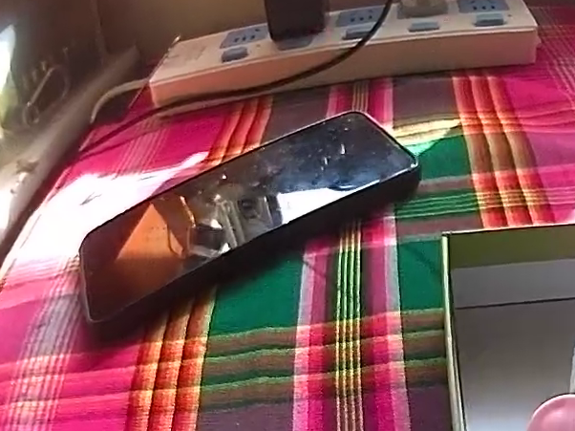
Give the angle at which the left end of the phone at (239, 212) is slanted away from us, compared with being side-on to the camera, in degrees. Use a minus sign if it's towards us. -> -6
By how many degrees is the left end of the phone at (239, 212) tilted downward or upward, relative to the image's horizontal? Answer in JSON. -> {"direction": "down", "degrees": 27}
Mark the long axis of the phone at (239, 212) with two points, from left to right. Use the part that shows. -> (79, 301) and (408, 136)
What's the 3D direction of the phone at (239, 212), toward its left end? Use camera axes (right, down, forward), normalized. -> x=-0.90, y=0.41, z=-0.17
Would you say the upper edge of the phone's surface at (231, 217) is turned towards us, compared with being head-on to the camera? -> no
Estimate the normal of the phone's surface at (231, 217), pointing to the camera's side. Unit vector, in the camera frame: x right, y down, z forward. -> x=-0.24, y=-0.77, z=-0.58
